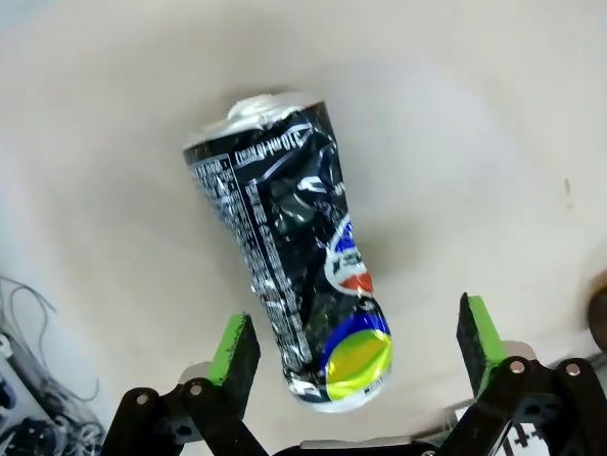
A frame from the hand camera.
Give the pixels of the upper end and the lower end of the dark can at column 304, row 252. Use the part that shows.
column 250, row 96 and column 357, row 407
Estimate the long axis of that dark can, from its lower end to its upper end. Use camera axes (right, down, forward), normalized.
[-0.30, -0.88, -0.37]
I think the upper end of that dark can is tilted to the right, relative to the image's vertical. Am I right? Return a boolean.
false
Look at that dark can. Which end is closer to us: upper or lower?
upper
